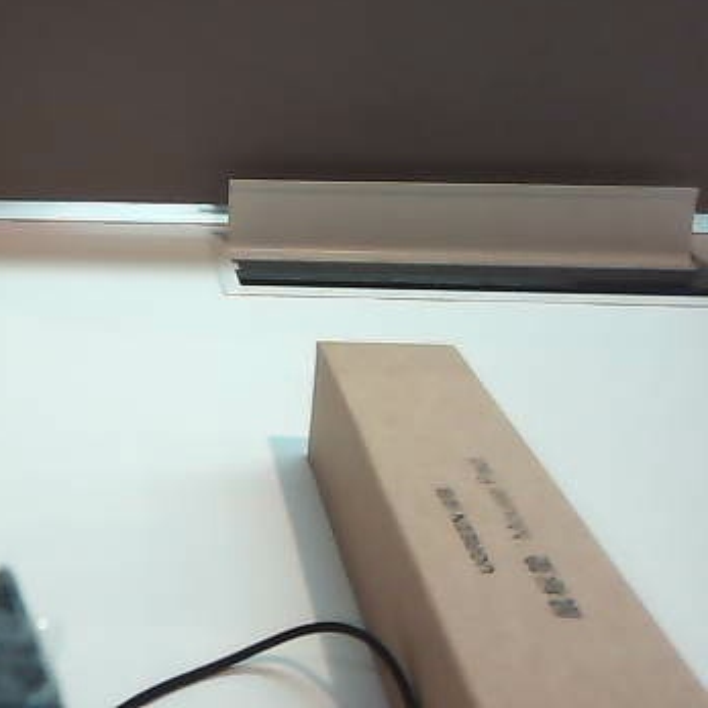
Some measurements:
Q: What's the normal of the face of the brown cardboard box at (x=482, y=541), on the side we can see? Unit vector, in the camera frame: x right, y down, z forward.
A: [0.10, -0.89, -0.44]
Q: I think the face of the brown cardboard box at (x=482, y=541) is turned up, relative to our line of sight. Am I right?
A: Yep
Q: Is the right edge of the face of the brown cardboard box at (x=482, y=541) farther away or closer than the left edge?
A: Farther away
